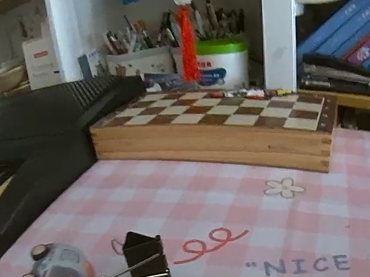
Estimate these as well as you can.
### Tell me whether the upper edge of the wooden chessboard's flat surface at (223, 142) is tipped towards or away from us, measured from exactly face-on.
towards

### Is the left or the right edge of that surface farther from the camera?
left

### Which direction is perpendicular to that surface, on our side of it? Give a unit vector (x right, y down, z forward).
[-0.39, 0.29, -0.88]

